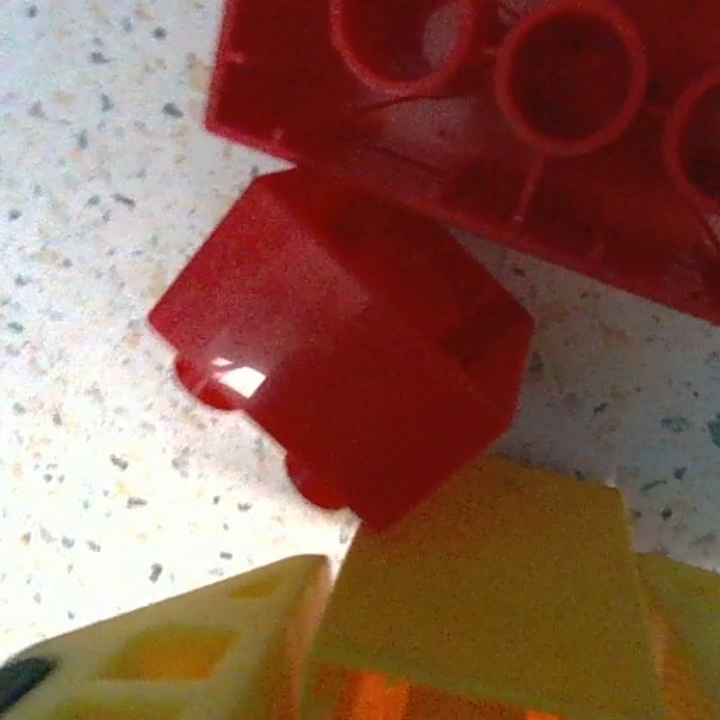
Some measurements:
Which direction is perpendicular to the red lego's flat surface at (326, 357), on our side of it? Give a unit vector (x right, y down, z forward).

[-0.23, 0.27, -0.93]

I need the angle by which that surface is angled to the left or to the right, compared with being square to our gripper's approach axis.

to the left by 5 degrees

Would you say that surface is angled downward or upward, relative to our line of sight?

downward

